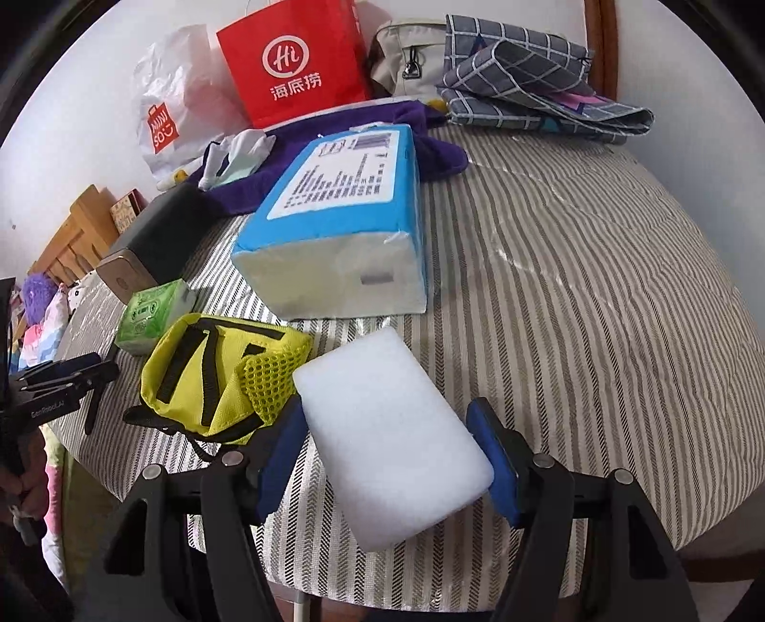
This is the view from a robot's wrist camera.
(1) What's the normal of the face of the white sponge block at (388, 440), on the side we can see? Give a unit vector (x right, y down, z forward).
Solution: (-0.15, -0.70, -0.70)
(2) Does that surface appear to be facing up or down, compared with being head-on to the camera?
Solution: up
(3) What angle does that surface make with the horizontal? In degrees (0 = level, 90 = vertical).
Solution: 7°
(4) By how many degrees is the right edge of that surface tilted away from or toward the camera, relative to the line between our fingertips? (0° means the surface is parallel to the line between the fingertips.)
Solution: 8° toward the camera
